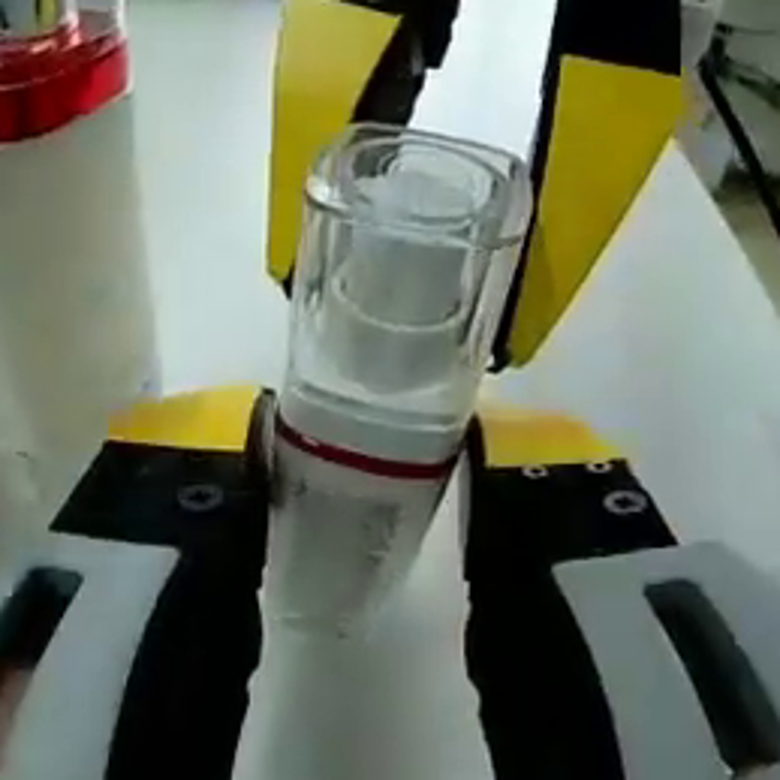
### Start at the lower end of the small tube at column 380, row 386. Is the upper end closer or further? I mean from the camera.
Closer.

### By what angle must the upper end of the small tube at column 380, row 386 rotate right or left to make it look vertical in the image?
Turn it 12° left.

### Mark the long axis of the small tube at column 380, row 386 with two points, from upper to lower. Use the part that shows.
column 431, row 134 and column 321, row 632

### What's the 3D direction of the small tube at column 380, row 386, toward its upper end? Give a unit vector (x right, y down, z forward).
(0.17, -0.80, -0.58)

